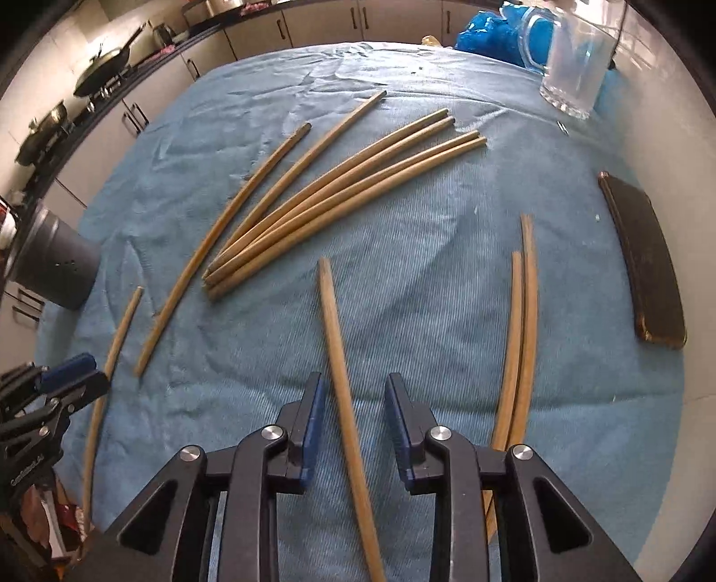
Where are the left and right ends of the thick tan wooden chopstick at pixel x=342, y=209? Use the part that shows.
x=209, y=298 and x=485, y=139
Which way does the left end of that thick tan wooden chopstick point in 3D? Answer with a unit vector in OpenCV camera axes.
[-0.82, 0.55, -0.15]
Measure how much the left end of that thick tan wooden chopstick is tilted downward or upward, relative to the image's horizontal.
30° downward.
